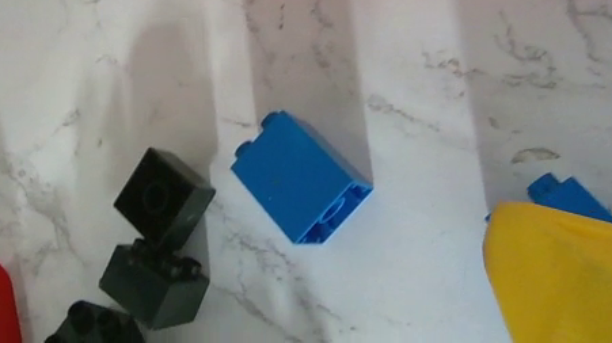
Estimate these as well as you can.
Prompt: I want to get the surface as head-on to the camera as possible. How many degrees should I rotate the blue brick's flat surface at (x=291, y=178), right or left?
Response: Turn it 21 degrees right.

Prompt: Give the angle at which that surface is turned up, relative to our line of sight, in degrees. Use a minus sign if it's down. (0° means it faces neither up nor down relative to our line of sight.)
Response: 6

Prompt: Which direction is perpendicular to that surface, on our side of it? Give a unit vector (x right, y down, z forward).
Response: x=-0.34, y=-0.11, z=-0.94

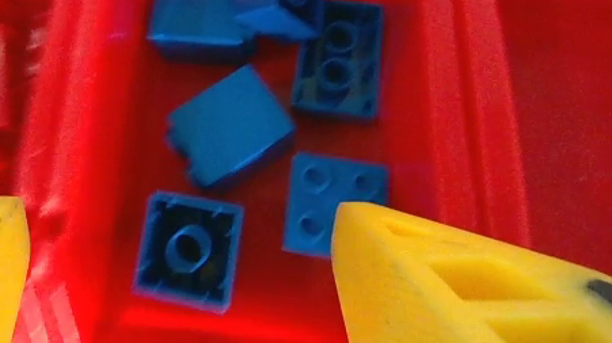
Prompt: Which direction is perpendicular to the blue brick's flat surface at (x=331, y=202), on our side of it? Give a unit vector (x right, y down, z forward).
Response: x=0.01, y=-0.10, z=-0.99

